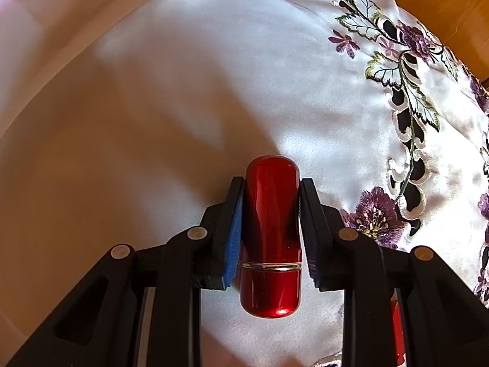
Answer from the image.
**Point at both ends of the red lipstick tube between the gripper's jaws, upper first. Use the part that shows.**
270,156 and 269,317

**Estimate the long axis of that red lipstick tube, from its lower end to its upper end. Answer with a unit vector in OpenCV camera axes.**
x=0.04, y=-0.98, z=0.21

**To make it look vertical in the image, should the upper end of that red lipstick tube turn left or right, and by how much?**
Turn it left by 1 degree

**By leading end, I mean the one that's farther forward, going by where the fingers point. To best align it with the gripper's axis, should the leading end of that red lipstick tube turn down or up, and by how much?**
Turn it down by 48 degrees

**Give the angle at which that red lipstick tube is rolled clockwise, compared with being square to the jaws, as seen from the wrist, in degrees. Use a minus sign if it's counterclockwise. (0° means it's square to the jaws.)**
0

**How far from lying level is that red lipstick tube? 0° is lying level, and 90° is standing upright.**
0 degrees

